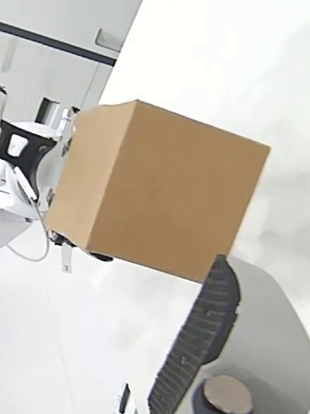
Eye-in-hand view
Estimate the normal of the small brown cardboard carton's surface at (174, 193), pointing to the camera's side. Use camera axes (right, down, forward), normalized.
x=0.34, y=0.15, z=-0.93
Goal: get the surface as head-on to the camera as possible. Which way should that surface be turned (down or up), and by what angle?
turn it 7° up
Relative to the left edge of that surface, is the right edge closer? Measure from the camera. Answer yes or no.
no
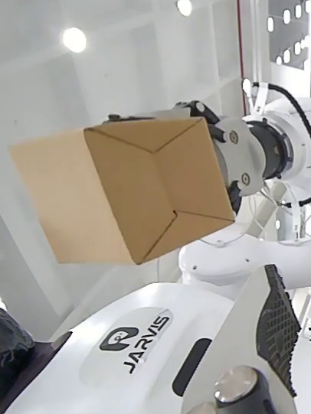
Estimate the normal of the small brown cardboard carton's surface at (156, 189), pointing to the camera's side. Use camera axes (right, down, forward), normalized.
x=0.59, y=-0.03, z=-0.81
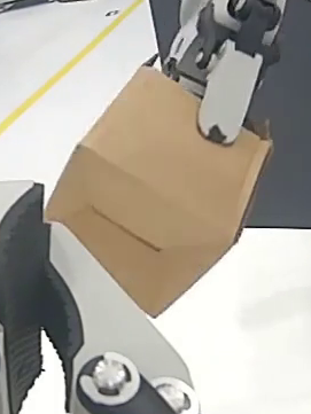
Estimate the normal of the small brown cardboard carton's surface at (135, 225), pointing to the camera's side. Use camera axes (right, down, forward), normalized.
x=-0.32, y=0.60, z=-0.74
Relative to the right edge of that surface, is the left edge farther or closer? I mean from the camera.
farther
